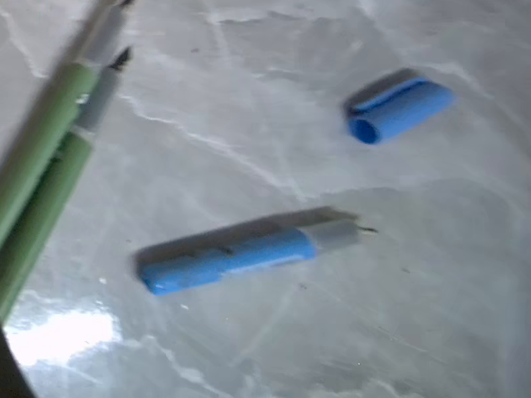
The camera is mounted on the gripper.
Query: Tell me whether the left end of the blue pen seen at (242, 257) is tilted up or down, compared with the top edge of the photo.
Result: down
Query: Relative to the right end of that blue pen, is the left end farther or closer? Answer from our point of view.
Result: closer
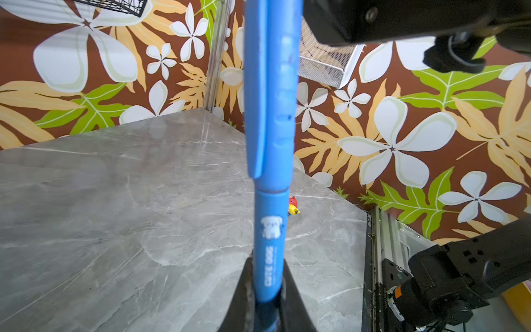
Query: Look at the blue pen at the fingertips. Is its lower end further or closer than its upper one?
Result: further
